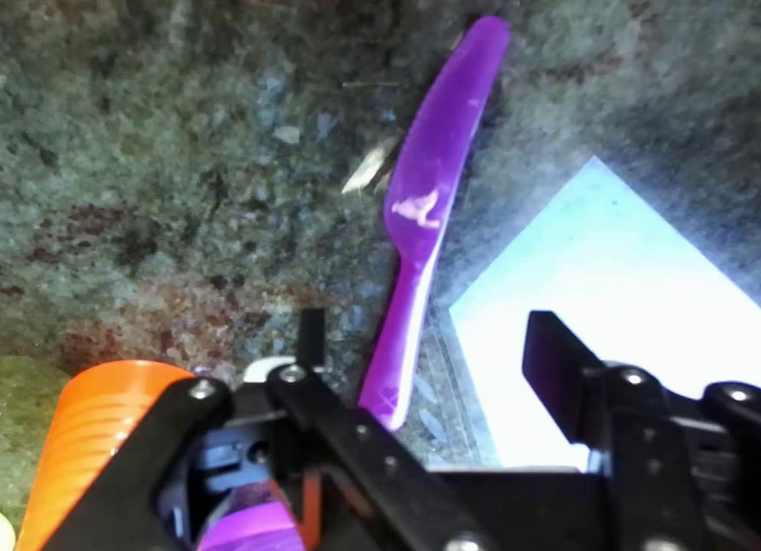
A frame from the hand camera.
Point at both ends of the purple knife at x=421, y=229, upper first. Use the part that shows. x=466, y=12 and x=380, y=427
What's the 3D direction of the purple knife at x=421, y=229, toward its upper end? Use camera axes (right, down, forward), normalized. [0.13, -0.81, -0.57]
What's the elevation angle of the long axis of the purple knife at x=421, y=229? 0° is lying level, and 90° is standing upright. 0°.
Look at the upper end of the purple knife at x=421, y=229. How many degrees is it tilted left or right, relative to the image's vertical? 12° right.
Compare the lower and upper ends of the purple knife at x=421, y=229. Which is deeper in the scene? Lower.
